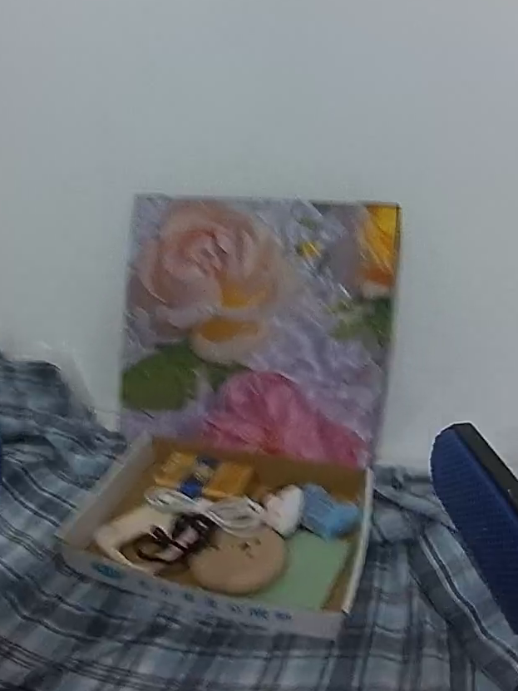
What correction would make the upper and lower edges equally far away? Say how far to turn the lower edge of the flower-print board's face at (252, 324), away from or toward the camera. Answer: Turn it toward the camera by 4°
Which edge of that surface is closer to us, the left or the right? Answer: Right
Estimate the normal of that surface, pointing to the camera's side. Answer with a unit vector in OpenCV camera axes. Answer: x=-0.32, y=0.11, z=-0.94
